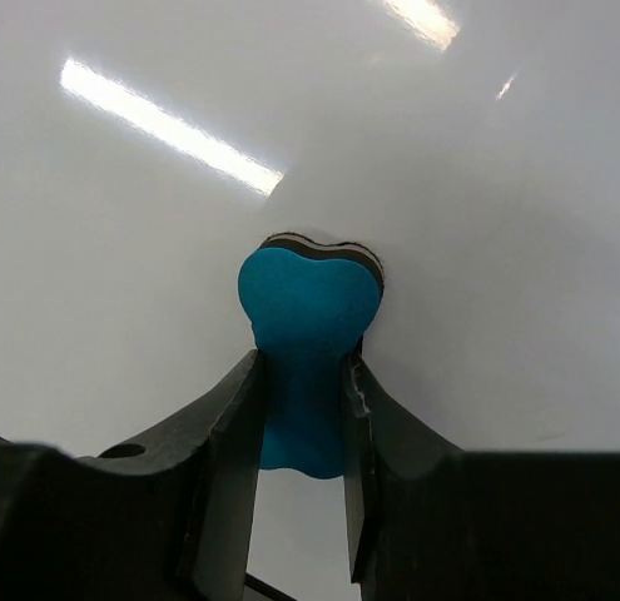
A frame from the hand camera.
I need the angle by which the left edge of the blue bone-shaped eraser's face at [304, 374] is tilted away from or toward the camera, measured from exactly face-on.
5° away

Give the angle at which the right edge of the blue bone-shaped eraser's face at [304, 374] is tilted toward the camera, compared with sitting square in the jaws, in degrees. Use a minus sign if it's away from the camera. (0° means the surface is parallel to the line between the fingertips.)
2

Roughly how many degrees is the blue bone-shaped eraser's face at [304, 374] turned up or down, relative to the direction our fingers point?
27° up

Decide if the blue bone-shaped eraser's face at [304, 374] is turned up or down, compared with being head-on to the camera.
Down

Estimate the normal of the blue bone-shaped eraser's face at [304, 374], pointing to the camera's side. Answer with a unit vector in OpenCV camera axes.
[-0.07, 0.39, -0.92]

